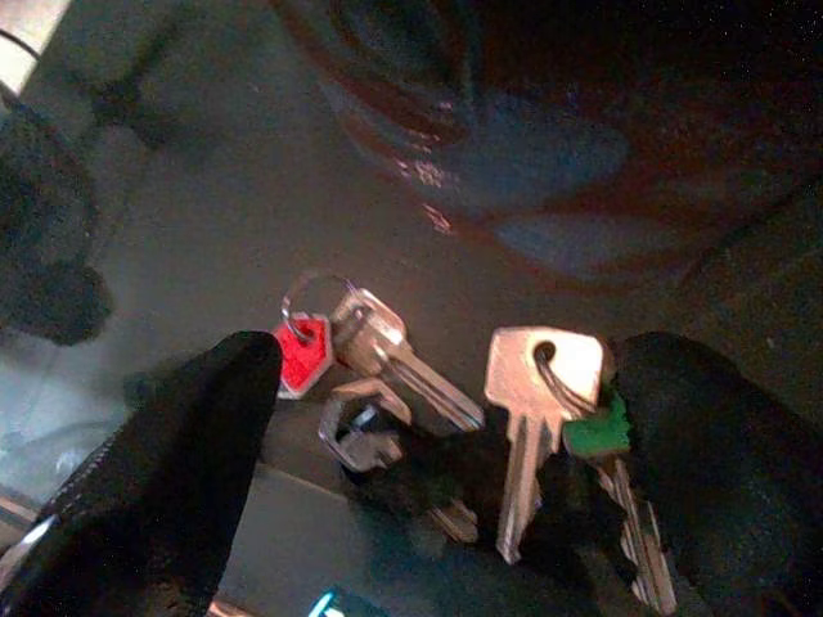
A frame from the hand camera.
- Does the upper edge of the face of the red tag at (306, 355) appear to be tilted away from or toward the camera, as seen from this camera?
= Away
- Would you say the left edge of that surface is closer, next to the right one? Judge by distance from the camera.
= No
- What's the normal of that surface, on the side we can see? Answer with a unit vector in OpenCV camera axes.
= x=-0.39, y=-0.33, z=-0.86
